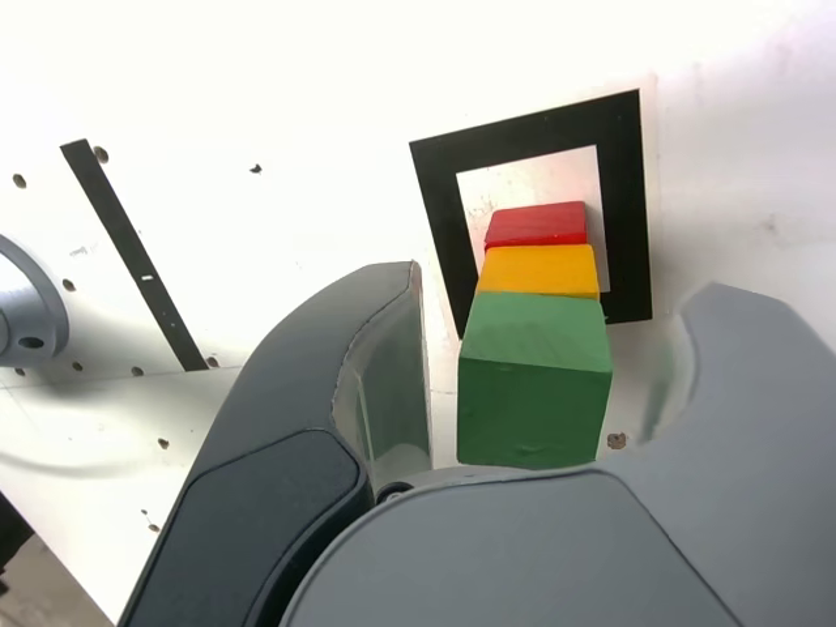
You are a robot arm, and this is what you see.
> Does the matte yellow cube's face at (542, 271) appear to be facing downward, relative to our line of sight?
No
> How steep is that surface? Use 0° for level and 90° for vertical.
88 degrees
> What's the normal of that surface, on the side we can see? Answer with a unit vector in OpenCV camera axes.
x=-0.12, y=-0.86, z=-0.50
